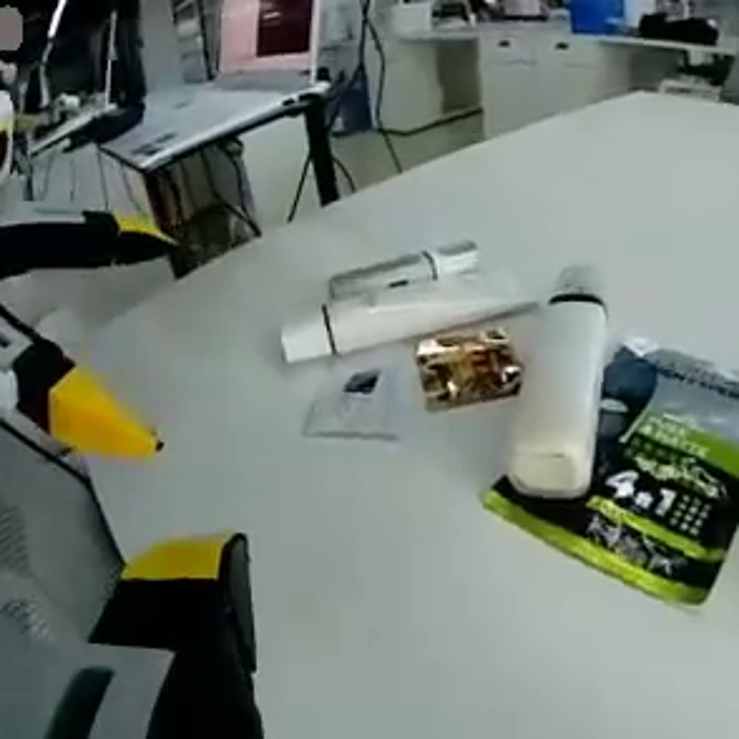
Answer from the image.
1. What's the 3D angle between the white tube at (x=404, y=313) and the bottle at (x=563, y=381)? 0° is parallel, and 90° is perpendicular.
52°
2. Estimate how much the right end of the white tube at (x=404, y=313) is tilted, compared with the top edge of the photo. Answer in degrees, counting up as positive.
13
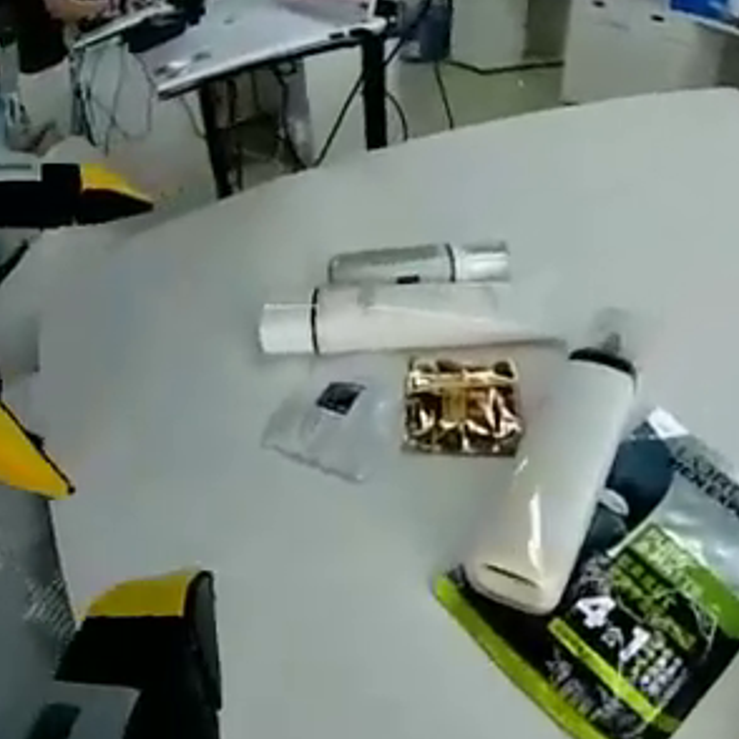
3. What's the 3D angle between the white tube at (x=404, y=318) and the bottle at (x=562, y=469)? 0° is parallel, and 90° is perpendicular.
53°
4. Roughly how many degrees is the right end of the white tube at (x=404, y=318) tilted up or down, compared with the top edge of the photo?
3° up
